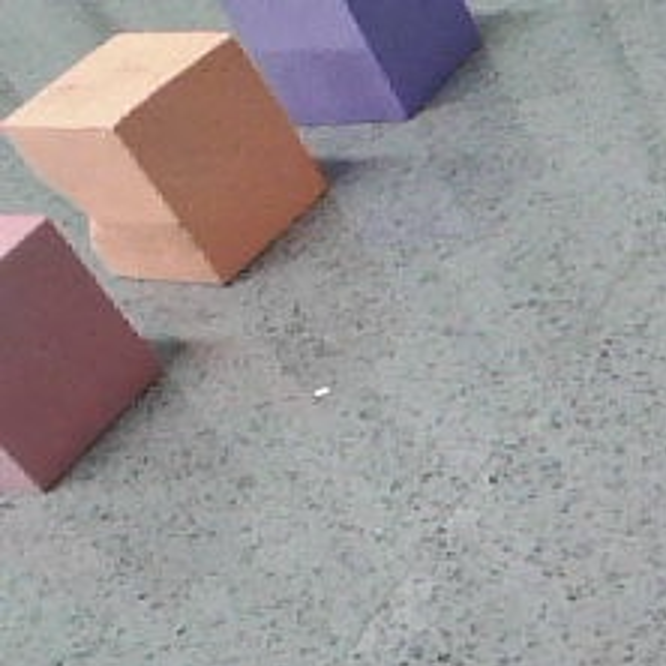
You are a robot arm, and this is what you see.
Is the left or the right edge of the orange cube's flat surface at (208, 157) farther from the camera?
Right.
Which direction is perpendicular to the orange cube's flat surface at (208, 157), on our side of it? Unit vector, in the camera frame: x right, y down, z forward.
[0.63, 0.05, -0.78]
